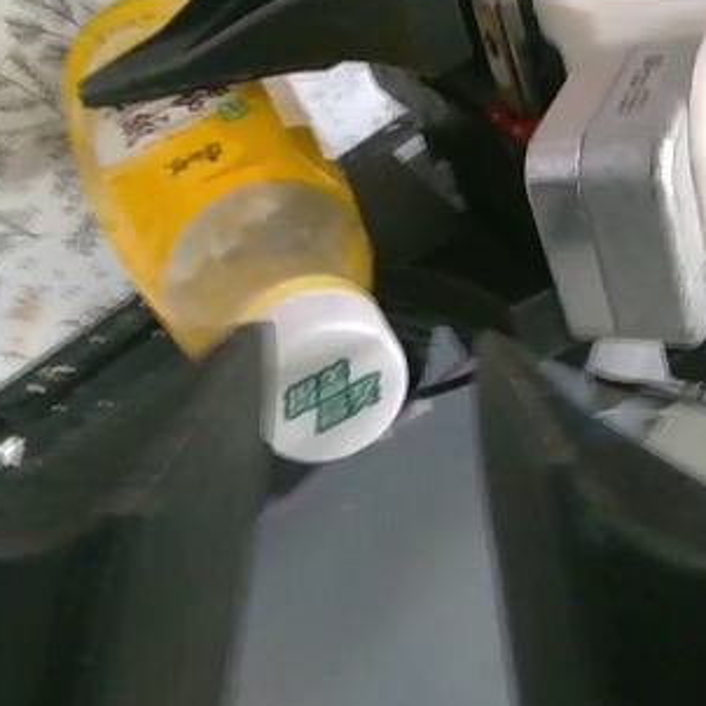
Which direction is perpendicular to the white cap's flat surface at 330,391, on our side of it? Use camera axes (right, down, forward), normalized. x=0.32, y=0.46, z=-0.83
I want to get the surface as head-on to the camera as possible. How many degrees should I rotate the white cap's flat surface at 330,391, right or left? Turn it left by 20°
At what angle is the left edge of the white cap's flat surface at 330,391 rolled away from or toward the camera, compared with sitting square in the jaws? Toward the camera by 20°
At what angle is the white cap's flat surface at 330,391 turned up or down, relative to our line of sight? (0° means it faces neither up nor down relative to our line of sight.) Down by 31°
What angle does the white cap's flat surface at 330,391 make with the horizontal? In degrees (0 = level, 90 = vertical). 34°
